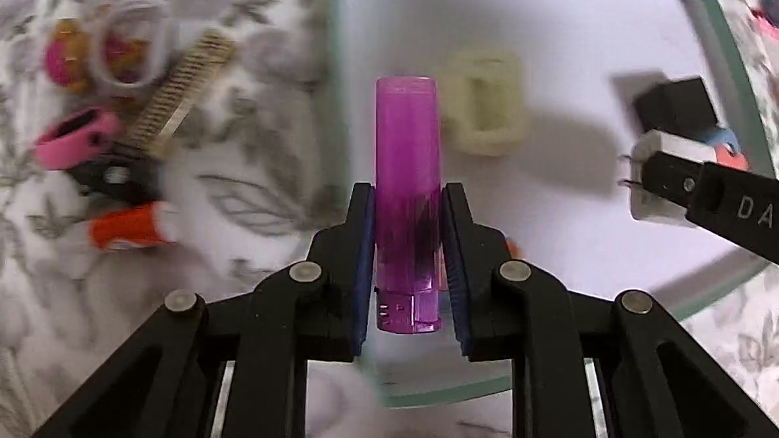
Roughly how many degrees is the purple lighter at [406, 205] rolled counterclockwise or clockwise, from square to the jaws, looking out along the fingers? 1 deg clockwise
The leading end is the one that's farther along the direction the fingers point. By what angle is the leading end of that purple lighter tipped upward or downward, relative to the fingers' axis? 63 deg upward
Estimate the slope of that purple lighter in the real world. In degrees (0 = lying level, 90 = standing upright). 11 deg
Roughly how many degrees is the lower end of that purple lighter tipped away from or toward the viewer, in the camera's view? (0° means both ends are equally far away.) 5 deg away from the viewer
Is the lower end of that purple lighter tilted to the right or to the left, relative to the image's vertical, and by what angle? 1 deg to the left
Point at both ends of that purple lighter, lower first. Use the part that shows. [403, 333] and [408, 76]
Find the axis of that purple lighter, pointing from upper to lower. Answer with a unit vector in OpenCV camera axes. [-0.02, 0.99, 0.11]
